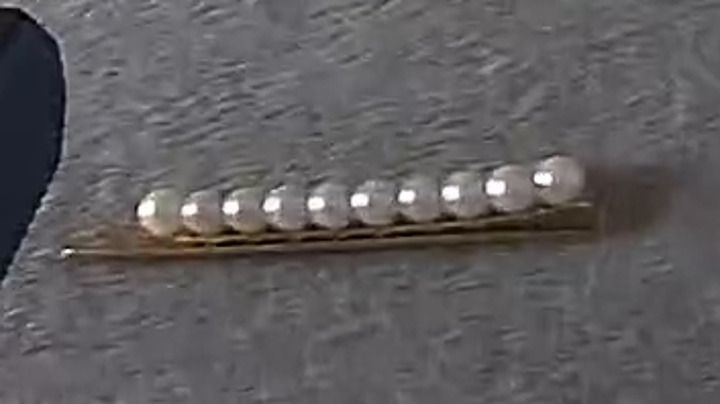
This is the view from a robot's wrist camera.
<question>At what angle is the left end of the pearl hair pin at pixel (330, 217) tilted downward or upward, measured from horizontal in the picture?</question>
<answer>4° down</answer>
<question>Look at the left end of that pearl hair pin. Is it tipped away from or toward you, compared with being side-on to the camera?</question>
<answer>Away</answer>
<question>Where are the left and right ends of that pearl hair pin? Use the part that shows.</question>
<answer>(66, 230) and (594, 188)</answer>
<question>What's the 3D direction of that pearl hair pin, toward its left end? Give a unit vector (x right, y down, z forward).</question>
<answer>(-0.97, 0.09, 0.24)</answer>
